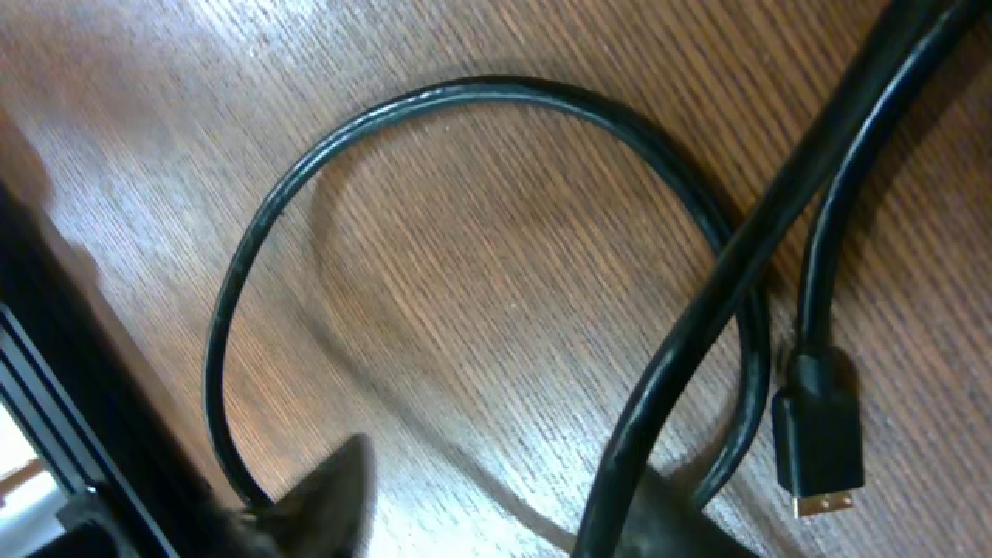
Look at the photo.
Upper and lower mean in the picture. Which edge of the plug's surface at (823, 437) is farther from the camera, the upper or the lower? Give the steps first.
Normal (right, down, forward): [-0.12, 0.13, -0.98]
Result: Lower.
